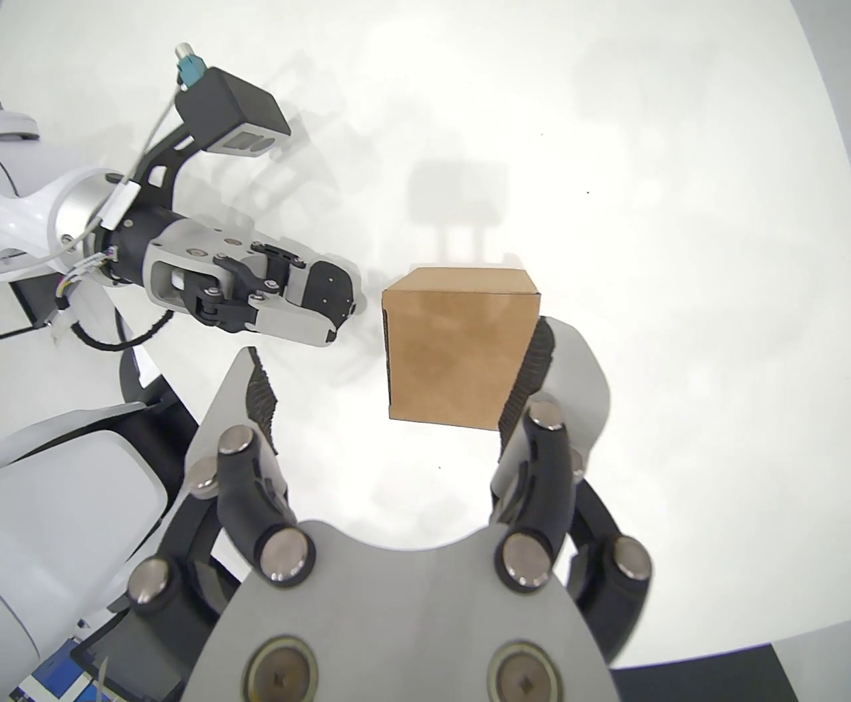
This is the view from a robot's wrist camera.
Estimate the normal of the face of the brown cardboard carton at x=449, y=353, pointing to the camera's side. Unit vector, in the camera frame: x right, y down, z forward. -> (-0.21, 0.36, -0.91)
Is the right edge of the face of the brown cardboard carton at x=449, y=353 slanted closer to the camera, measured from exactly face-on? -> yes
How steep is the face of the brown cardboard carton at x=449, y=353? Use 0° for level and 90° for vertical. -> 1°
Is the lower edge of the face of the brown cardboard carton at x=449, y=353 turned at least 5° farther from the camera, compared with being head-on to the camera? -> yes
